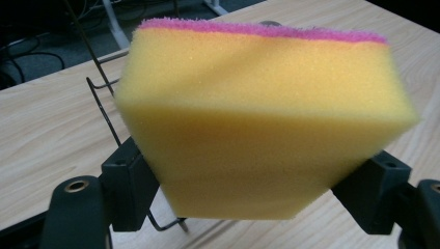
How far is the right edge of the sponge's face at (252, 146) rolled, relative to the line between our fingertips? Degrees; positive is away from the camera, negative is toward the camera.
-2

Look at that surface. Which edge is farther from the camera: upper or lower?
the lower edge

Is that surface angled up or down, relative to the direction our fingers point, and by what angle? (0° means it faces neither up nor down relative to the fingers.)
down by 38°

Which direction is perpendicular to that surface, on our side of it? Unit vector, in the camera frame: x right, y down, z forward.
(-0.03, 0.83, -0.56)

